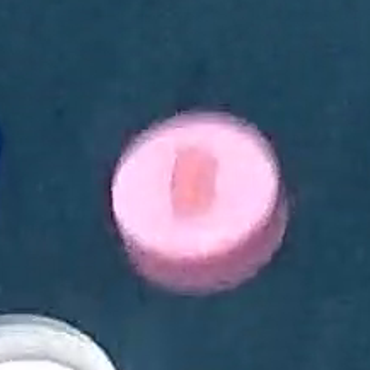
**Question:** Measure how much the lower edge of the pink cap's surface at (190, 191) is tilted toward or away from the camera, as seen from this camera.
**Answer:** Toward by 30°

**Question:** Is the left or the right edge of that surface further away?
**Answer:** Left

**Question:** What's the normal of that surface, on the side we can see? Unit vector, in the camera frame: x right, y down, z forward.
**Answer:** [-0.18, -0.50, -0.85]

